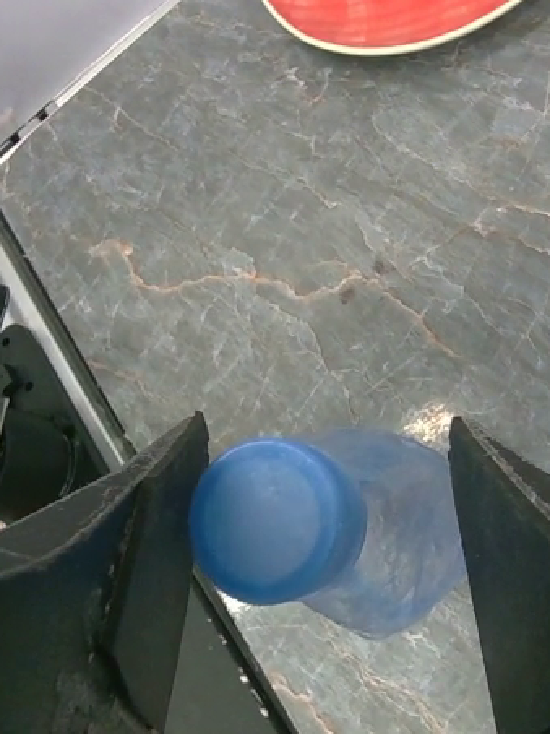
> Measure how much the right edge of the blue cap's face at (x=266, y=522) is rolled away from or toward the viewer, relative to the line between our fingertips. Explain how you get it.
Normal (right, down, forward): x=-0.31, y=-0.22, z=-0.92
Line between the fingertips: x=1.00, y=-0.01, z=-0.10
Result: toward by 13 degrees
